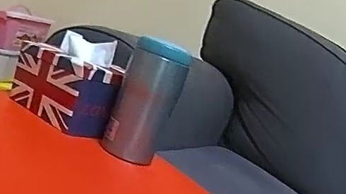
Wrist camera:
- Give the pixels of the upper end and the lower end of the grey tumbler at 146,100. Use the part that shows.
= 169,43 and 122,159
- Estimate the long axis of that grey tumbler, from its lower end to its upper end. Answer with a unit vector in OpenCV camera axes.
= (0.40, -0.91, -0.10)
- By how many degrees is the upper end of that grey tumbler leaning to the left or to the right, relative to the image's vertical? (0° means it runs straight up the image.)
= 22 degrees right
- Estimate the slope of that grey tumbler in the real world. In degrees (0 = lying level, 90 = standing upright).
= 89 degrees
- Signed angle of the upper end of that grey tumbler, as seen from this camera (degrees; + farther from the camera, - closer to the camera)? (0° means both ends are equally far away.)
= -8
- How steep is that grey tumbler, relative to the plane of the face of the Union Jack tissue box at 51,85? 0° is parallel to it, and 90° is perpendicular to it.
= 2 degrees
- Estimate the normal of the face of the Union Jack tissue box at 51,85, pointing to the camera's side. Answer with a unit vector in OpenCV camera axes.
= (-0.65, -0.16, -0.75)
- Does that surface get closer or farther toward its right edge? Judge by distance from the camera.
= Closer
